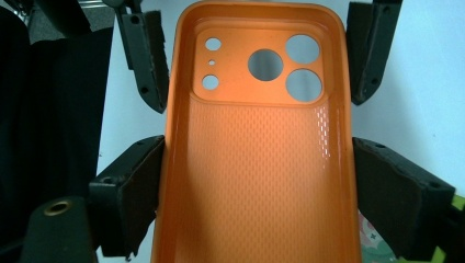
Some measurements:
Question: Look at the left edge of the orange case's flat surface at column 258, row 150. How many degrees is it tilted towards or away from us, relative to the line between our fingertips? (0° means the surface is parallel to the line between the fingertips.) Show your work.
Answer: Normal (right, down, forward): x=-0.03, y=-0.22, z=-0.98
Line between the fingertips: x=1.00, y=0.01, z=0.01
Result: away by 2 degrees

